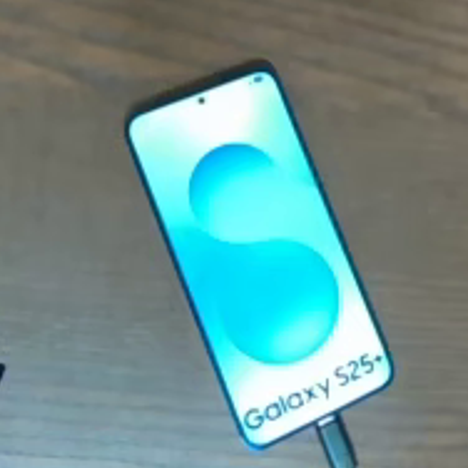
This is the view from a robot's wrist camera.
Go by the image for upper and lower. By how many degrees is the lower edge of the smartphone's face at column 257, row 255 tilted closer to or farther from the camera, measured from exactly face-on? 2 deg farther from the camera
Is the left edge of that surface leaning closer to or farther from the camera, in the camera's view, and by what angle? 7 deg closer to the camera
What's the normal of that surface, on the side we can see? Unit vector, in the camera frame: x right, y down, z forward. [0.10, 0.00, -0.99]
